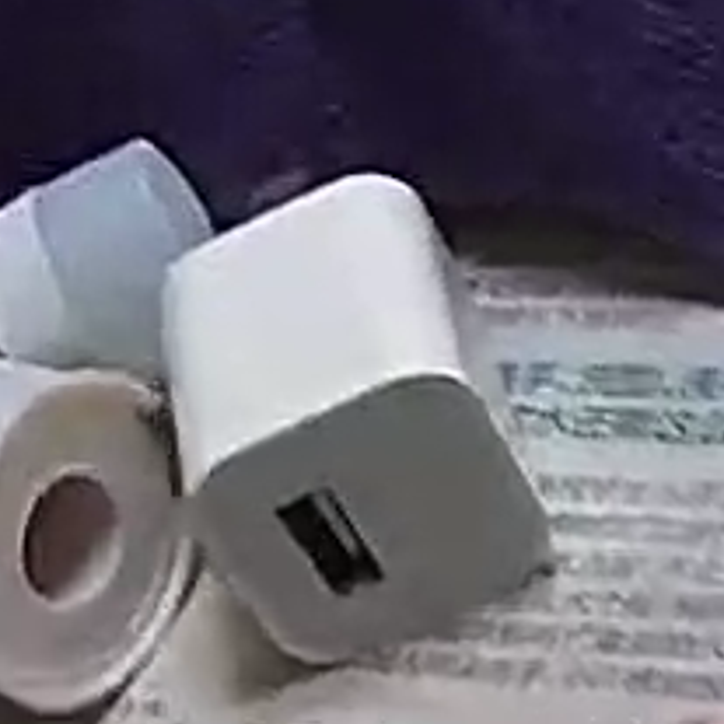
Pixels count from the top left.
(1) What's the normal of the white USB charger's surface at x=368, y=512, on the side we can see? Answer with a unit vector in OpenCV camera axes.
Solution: [0.13, 0.58, -0.80]
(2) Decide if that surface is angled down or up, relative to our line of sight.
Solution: down
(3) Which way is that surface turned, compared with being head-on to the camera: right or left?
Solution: right
